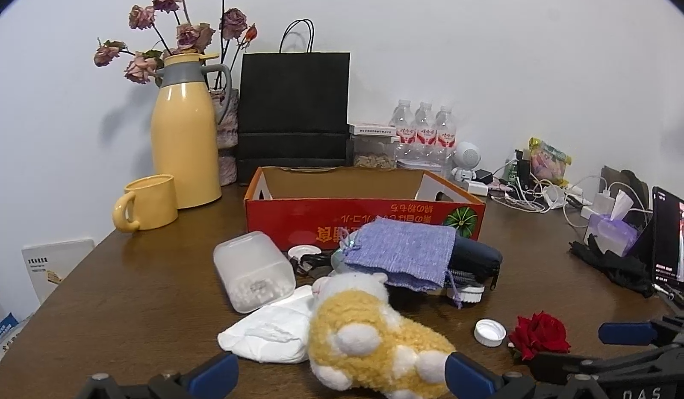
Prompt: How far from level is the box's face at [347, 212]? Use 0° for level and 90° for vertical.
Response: 88 degrees

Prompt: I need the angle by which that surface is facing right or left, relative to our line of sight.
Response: right by 11 degrees

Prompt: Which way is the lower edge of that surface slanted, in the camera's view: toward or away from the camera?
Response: away from the camera

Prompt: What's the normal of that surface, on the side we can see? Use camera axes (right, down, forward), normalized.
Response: [0.16, 0.32, -0.94]

